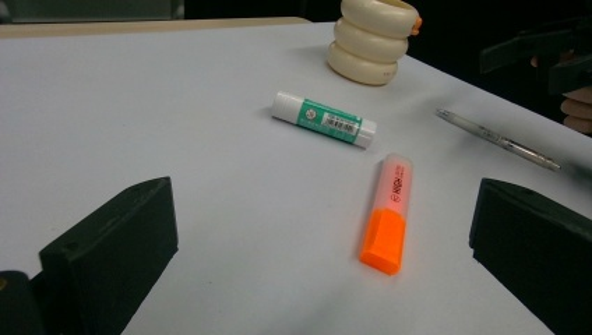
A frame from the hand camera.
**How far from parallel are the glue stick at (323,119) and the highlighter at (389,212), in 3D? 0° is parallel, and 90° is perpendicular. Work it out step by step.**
Ends: right (373,136); left (273,102)
Axis, left to right (right, down, forward): x=0.94, y=0.33, z=-0.06
Other ends: upper (400,154); lower (377,271)
Other axis, lower to upper: x=0.36, y=-0.55, z=0.75
Result: 84 deg

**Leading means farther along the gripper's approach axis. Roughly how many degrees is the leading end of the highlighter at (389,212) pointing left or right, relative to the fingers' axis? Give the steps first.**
Ends: upper (400,154); lower (377,271)
Axis, lower to upper (right, down, forward): x=0.36, y=-0.55, z=0.75
Fingers: x=0.00, y=-0.30, z=0.95
Result: 22 deg right

